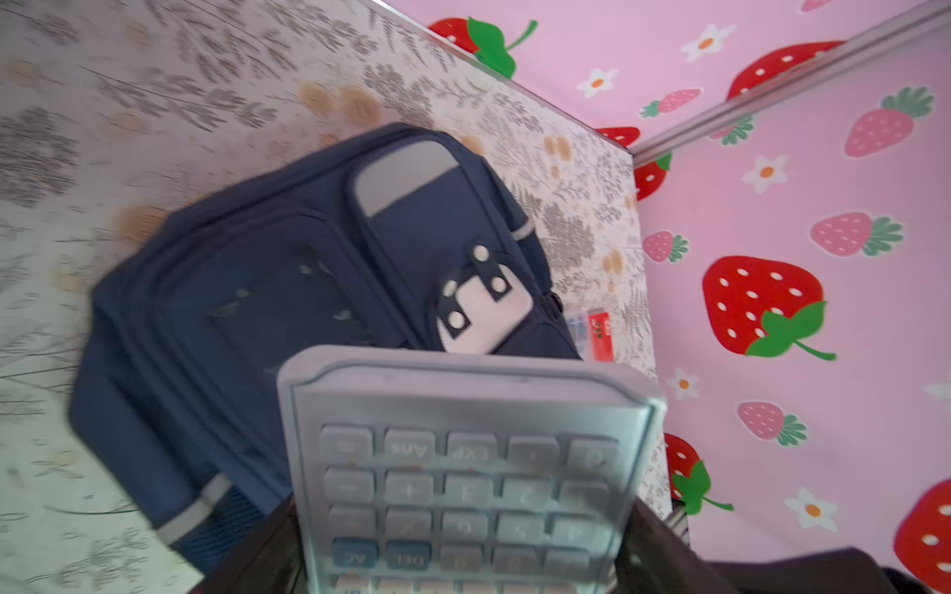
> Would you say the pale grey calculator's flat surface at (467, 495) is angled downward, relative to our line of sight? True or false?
true
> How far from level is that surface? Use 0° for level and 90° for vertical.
46°
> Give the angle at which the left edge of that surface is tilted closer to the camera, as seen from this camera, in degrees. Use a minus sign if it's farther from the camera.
1
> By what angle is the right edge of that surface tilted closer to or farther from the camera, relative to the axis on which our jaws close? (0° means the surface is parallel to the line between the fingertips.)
1° closer
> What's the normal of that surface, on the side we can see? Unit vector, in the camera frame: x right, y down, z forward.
(0.04, 0.30, -0.95)
